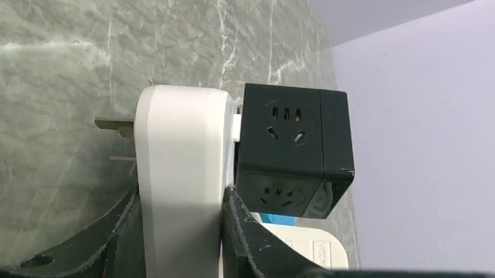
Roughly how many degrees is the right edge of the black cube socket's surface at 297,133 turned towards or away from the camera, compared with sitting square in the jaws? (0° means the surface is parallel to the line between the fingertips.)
0°
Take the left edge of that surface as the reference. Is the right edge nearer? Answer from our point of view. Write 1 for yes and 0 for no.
0
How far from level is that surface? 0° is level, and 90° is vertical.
58°
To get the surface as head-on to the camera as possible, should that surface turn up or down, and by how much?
turn it 35° down
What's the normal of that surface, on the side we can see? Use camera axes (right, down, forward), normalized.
(0.11, -0.55, -0.83)
